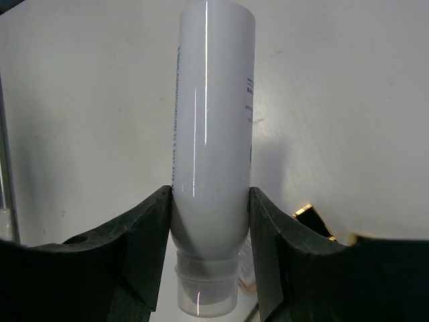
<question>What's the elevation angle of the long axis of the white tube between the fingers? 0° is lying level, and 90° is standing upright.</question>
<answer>6 degrees</answer>
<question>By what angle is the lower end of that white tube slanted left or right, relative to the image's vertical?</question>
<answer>left by 4 degrees</answer>
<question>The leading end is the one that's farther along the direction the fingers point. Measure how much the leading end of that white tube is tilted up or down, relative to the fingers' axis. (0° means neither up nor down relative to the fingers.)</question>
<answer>up by 38 degrees</answer>
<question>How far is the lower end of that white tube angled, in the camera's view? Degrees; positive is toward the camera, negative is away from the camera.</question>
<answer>2</answer>
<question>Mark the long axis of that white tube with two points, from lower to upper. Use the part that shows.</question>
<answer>(x=203, y=317) and (x=224, y=0)</answer>
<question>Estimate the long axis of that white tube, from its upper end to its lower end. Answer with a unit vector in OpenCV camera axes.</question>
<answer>(-0.06, 1.00, -0.02)</answer>
